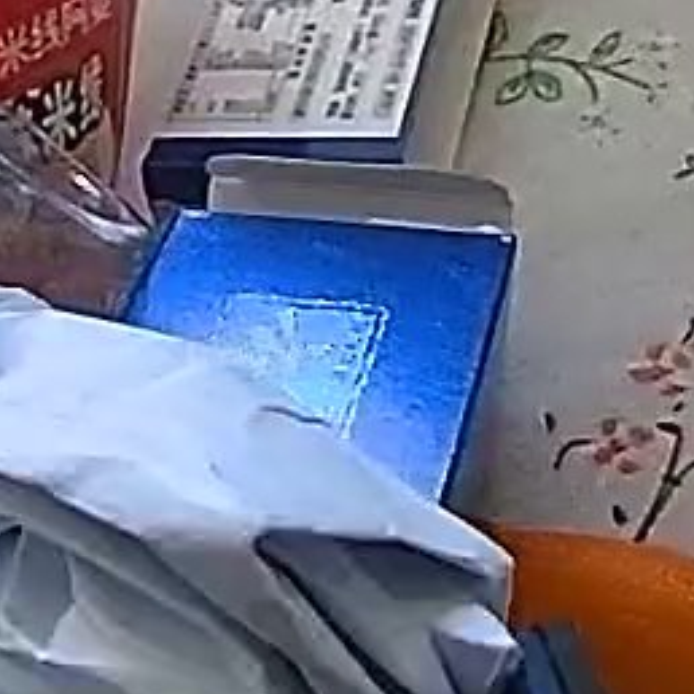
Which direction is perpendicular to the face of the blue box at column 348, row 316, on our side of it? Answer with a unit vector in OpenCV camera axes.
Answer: (-0.06, -0.75, -0.65)
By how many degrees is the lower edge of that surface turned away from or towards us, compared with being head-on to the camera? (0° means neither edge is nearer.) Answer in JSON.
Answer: {"direction": "towards", "degrees": 50}
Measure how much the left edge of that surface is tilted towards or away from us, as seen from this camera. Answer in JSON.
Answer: {"direction": "away", "degrees": 5}
